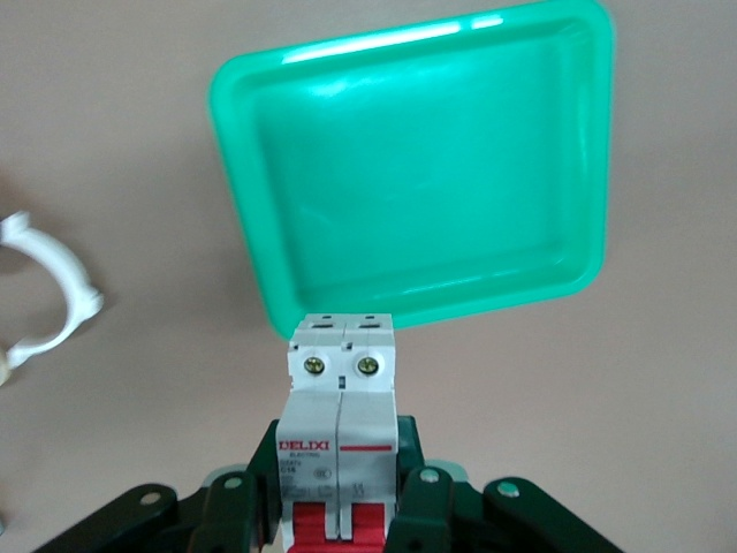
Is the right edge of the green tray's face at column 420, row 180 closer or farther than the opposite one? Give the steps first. Normal (right, down, forward): x=0.08, y=0.38, z=-0.92
Result: Farther.
